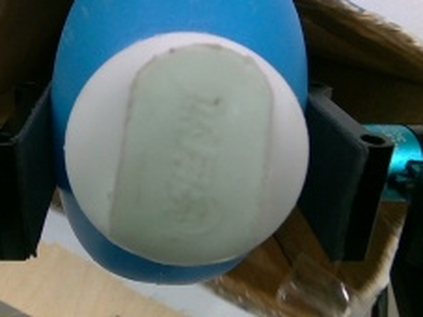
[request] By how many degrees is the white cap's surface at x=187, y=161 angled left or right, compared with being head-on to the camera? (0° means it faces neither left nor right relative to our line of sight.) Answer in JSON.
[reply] {"direction": "right", "degrees": 7}
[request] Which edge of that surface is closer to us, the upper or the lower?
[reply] The upper edge
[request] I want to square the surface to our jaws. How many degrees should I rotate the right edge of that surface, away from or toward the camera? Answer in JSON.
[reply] {"turn": "away", "degrees": 1}
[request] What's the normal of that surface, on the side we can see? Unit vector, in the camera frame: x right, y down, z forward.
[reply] (0.17, 0.29, -0.94)
